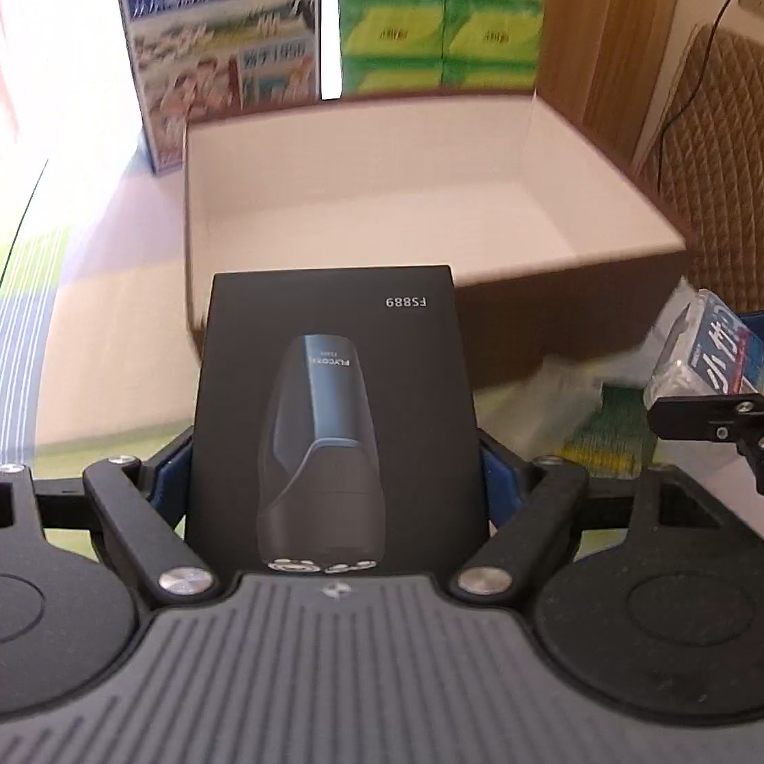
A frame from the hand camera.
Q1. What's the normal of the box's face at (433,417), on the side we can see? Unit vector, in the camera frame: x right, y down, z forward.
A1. [0.06, -0.38, -0.92]

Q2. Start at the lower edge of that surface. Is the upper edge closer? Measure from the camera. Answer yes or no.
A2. no

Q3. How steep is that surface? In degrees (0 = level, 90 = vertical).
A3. 12°

